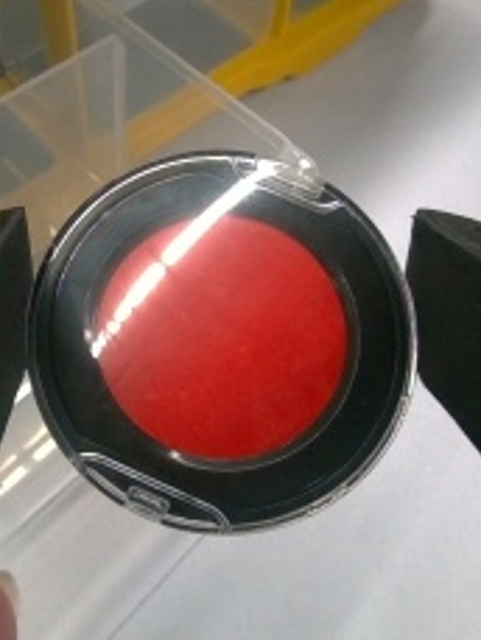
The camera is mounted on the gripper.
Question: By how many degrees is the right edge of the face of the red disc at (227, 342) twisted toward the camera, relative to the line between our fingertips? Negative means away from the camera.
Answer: 1

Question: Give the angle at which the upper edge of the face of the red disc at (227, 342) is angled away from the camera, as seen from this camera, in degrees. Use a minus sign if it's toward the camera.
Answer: 9

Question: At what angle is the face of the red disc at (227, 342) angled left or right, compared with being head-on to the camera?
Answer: 4° right

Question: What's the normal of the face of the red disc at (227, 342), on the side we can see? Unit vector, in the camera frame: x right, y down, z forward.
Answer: (0.08, -0.20, -0.98)

